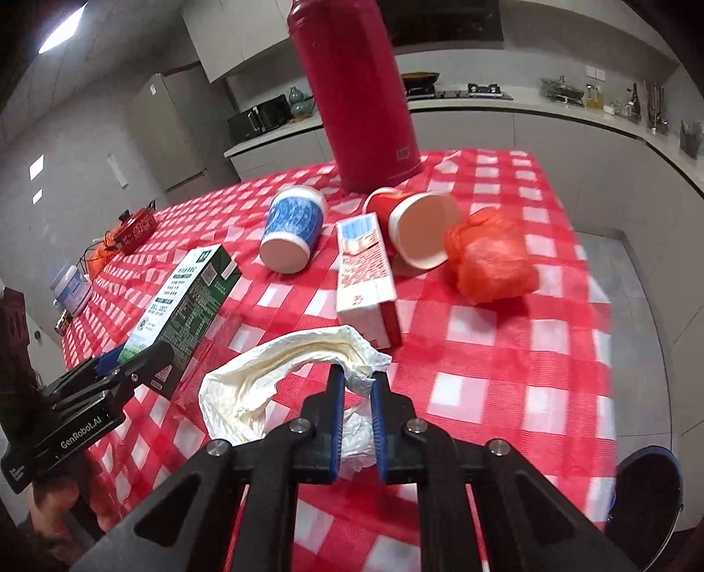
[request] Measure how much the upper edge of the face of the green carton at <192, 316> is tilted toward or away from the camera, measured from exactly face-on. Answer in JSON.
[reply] {"direction": "toward", "degrees": 4}
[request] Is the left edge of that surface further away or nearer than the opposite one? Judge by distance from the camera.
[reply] nearer
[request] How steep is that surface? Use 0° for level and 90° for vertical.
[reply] 87 degrees
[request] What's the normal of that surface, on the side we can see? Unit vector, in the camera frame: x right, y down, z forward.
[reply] (0.90, 0.01, -0.44)
